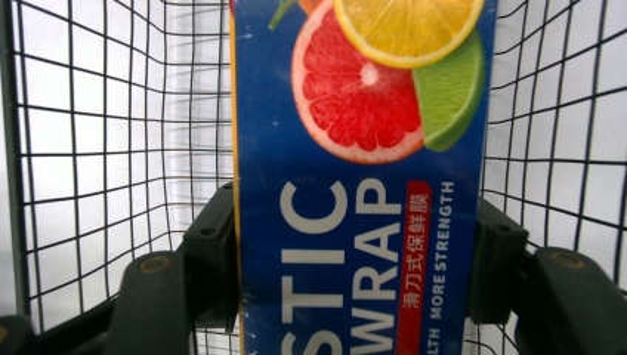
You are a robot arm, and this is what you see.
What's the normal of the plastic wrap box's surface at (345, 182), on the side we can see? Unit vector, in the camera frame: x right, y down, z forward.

x=-0.04, y=0.20, z=-0.98

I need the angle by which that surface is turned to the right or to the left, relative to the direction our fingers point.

to the left by 2°

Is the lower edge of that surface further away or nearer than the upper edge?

further away

